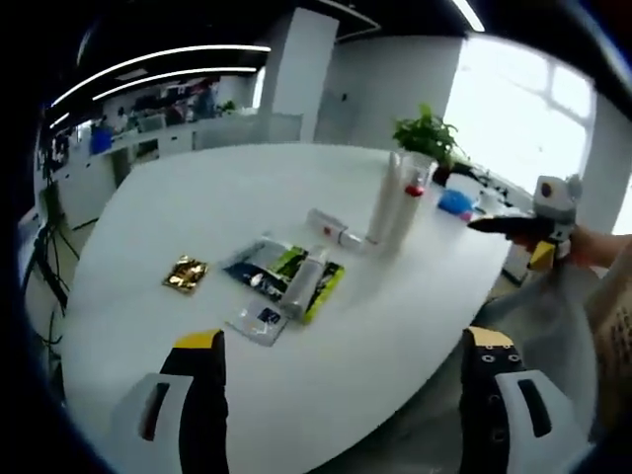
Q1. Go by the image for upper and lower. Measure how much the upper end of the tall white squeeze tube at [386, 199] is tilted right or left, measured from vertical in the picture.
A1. 15 degrees right

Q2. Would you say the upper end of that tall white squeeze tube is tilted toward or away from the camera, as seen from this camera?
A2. toward

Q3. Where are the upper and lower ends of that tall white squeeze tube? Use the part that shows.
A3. [398, 153] and [373, 244]

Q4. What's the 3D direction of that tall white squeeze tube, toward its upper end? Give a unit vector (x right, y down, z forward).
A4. (0.09, -0.82, -0.57)

